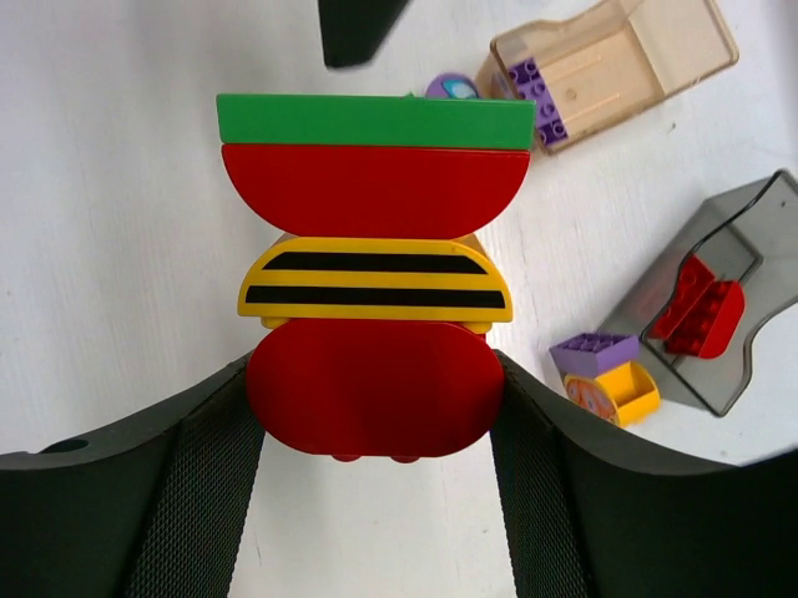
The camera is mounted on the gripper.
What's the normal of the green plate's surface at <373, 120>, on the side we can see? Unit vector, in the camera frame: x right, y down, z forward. [-0.01, 0.34, -0.94]
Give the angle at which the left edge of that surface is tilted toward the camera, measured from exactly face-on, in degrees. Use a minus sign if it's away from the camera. -3
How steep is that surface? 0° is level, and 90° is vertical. 24°
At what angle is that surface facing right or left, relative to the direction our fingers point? 0°
